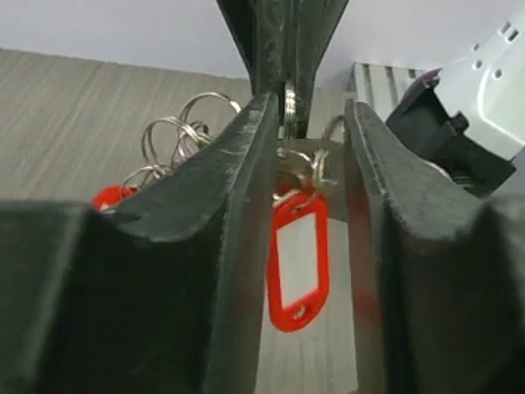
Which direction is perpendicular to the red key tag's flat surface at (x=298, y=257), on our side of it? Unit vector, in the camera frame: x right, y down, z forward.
(0.24, -0.20, -0.95)
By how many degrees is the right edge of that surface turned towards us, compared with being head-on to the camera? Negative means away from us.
-17
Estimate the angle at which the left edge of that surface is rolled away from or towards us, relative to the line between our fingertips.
Towards us by 18 degrees.
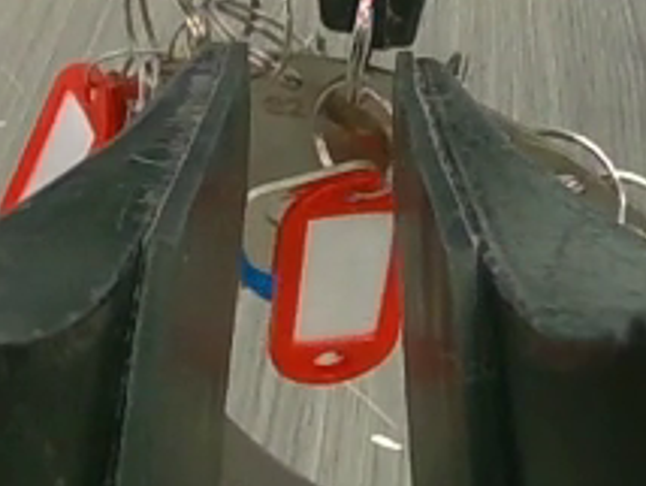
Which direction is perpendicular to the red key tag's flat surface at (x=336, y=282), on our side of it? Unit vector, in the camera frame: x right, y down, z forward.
(0.17, 0.61, -0.77)
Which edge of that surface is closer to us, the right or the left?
The left edge.
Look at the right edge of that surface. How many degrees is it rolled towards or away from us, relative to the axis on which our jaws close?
Away from us by 10 degrees.
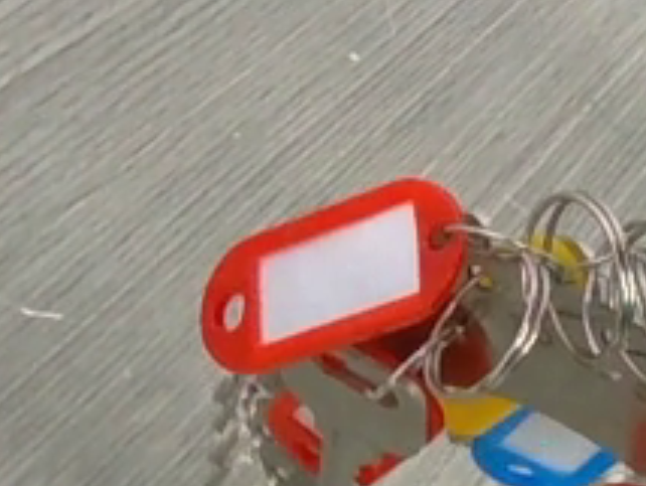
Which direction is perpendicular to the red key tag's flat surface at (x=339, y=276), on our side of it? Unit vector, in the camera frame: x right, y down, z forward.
(-0.63, -0.38, -0.68)
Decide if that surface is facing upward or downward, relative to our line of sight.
Upward.
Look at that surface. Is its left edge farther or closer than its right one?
Farther.
